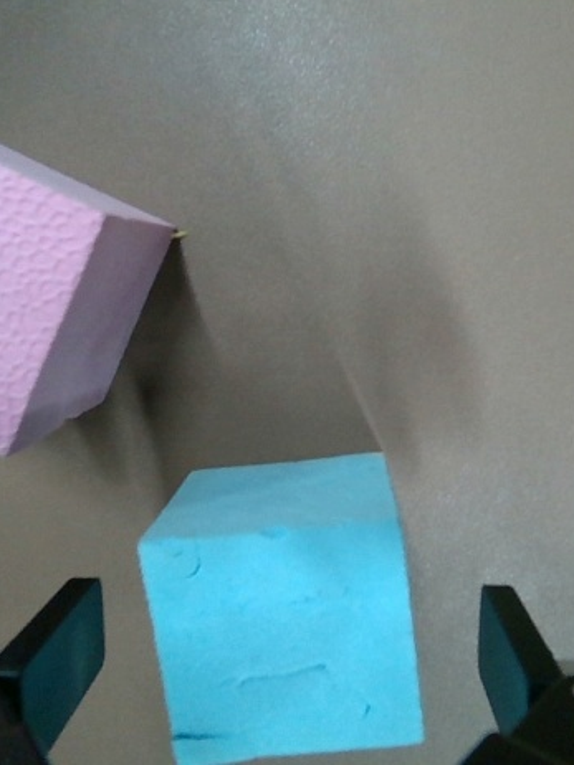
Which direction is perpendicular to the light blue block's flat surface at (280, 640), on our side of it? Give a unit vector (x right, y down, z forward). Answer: [-0.09, 0.14, -0.99]
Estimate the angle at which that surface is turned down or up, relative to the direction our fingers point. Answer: 2° down
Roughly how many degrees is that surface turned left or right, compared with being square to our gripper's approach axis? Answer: 1° left
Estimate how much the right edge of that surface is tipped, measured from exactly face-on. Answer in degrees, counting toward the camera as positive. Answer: 6
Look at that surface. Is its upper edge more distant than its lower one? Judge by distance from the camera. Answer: No
